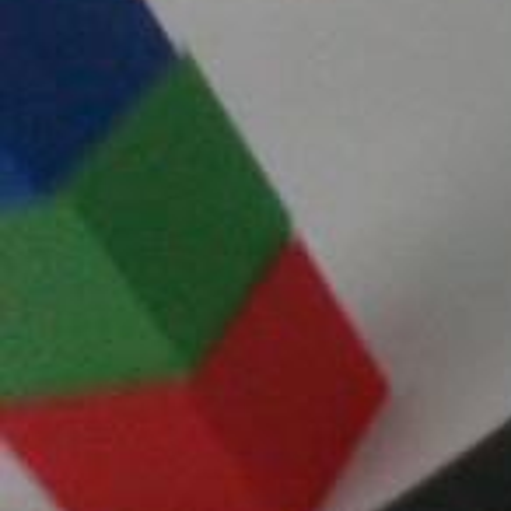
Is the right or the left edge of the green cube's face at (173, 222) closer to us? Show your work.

Normal (right, down, forward): [0.78, -0.07, -0.63]
Result: the left edge

